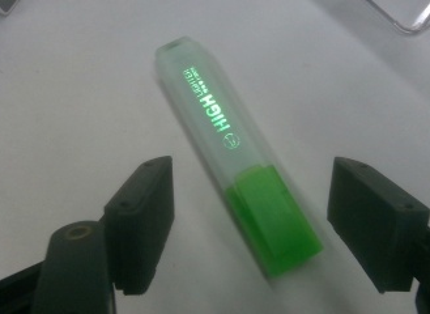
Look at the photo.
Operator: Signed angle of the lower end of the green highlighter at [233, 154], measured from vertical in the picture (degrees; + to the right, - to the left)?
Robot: 29
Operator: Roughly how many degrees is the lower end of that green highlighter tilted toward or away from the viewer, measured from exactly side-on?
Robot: toward by 23°
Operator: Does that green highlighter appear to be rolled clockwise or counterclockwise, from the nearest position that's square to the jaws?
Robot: CCW
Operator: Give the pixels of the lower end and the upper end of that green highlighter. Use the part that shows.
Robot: [295, 268] and [171, 41]
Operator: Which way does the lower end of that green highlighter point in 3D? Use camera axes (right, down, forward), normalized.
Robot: x=0.43, y=0.83, z=-0.35
